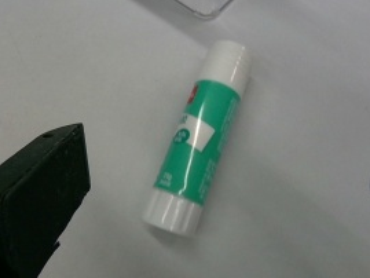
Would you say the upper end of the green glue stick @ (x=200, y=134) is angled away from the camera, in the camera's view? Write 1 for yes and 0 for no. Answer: 1
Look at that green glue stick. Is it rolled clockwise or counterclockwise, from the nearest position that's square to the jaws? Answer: Clockwise.
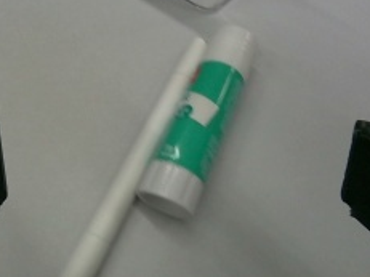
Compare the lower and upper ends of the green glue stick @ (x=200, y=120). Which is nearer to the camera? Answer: Lower.
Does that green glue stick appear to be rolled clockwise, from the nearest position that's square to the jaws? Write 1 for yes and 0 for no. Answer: 1
